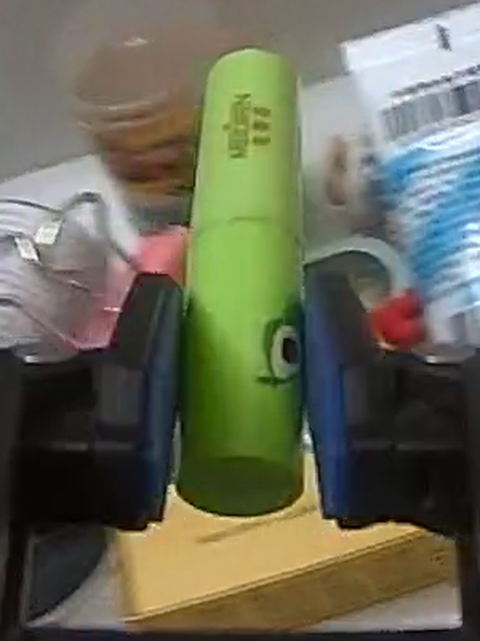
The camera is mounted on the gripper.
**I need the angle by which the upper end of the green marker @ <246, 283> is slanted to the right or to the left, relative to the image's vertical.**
right by 2 degrees

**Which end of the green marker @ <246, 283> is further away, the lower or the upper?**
upper

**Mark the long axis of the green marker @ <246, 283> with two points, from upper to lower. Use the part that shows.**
<255, 48> and <237, 517>

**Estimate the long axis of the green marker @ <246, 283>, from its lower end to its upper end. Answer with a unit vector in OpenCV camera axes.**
x=0.03, y=-0.75, z=0.66

